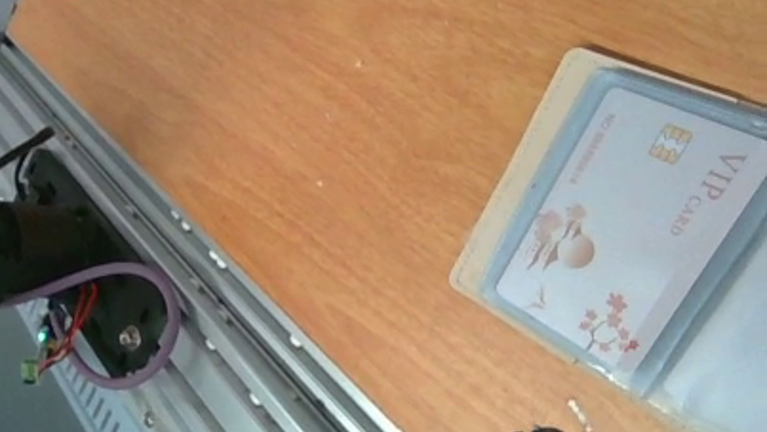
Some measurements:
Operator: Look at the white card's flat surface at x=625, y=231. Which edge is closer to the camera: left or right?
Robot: right
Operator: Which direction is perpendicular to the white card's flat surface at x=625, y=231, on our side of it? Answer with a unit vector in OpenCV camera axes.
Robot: x=-0.55, y=-0.07, z=-0.83
